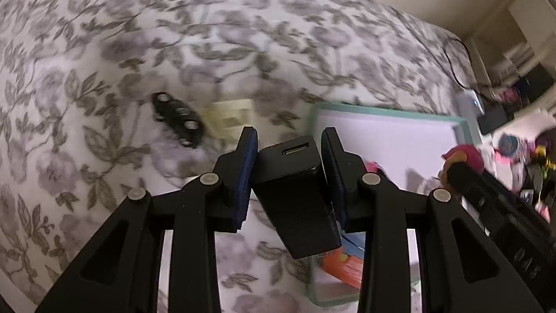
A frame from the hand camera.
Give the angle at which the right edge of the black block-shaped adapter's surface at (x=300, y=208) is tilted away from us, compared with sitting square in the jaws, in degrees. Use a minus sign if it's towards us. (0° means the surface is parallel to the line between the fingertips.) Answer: 1
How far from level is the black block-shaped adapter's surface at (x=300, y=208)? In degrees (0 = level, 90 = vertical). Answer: 45°
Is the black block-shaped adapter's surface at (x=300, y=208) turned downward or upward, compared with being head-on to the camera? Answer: down
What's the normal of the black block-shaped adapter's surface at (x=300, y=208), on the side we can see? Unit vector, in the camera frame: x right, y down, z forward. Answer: [-0.01, 0.49, -0.87]
